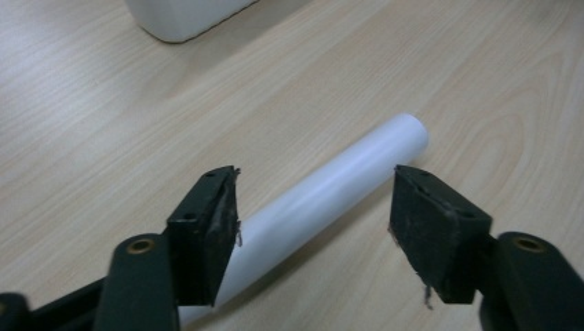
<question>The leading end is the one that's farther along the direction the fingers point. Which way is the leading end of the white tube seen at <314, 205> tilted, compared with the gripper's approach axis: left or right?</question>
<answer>Right.</answer>
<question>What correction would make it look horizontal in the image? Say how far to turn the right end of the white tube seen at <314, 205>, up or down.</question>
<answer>Turn it down by 39°.</answer>
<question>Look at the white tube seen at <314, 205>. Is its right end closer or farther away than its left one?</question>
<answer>Farther away.</answer>
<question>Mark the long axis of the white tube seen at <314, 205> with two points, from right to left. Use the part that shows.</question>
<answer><419, 121> and <207, 290></answer>
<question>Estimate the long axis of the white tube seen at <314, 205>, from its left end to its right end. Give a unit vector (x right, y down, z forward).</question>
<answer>[0.77, -0.56, 0.29]</answer>
